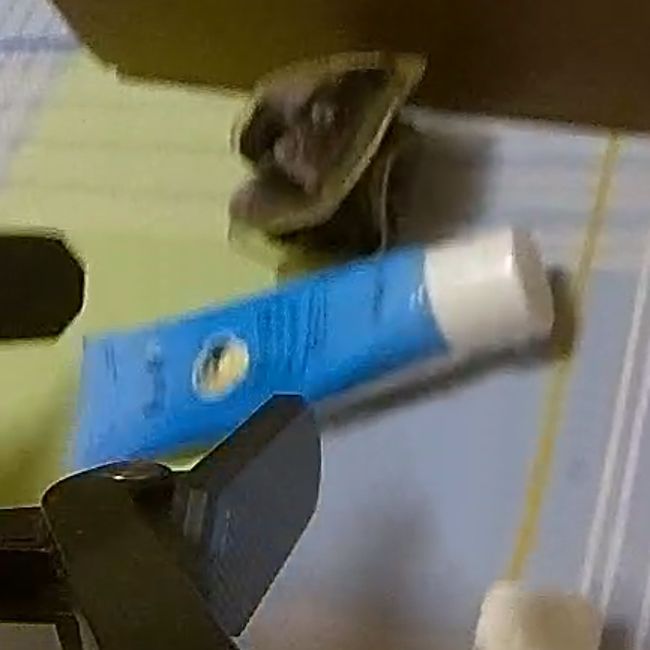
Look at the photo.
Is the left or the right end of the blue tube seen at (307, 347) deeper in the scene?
The left end
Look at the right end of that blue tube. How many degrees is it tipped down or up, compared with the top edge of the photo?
Up by 15°
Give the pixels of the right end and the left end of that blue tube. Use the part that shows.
(561, 279) and (54, 410)
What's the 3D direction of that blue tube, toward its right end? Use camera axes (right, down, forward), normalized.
(0.82, -0.23, -0.52)
